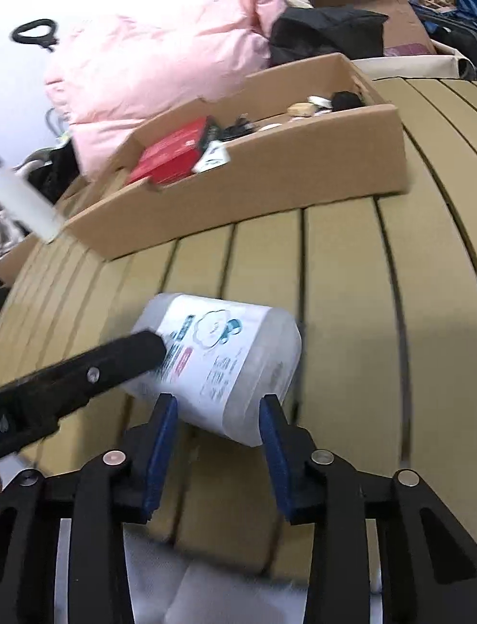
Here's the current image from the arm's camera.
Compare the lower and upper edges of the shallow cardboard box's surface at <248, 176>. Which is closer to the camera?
The upper edge
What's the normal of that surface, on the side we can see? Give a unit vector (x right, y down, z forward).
x=-0.12, y=0.87, z=-0.48
